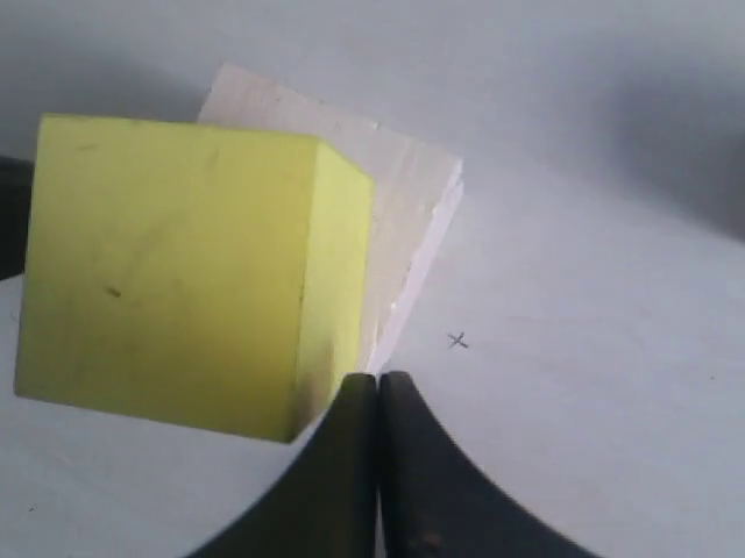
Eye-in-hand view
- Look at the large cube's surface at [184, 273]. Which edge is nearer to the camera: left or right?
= right
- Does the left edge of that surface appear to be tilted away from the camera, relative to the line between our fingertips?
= yep
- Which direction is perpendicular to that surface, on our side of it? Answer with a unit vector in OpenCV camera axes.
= x=-0.13, y=0.00, z=-0.99
